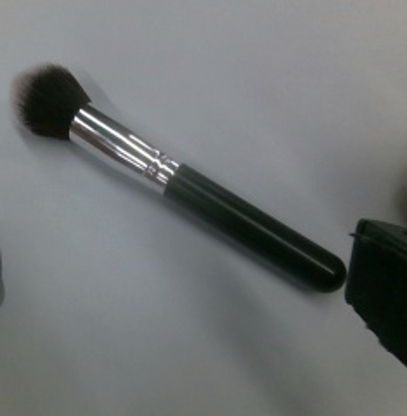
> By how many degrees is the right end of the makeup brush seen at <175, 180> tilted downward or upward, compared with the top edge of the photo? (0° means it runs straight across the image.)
Downward by 32 degrees.
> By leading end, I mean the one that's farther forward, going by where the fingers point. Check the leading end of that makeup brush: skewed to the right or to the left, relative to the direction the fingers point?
To the left.
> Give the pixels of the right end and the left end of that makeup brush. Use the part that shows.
<342, 284> and <14, 81>
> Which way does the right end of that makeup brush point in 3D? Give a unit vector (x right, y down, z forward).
x=0.85, y=0.53, z=-0.02
